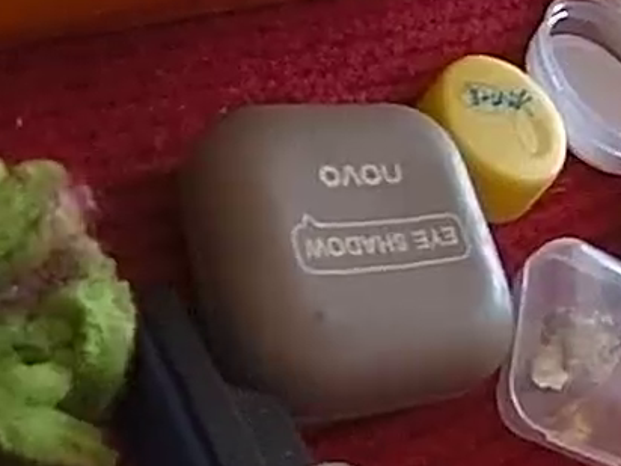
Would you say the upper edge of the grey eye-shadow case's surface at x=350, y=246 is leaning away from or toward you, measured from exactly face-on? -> Away from me
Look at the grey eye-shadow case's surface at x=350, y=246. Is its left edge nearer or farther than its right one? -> Nearer
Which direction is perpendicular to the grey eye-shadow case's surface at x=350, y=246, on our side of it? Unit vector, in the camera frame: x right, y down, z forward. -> [0.39, -0.48, -0.78]
